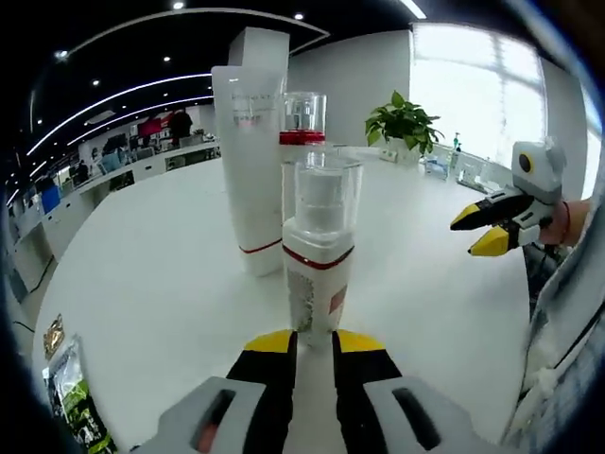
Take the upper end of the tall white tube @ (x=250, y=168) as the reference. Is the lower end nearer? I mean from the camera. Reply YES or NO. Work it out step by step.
Ends: lower (x=263, y=275); upper (x=250, y=62)
Axis, upper to lower (right, down, forward): [0.01, 0.90, 0.44]
Result: NO
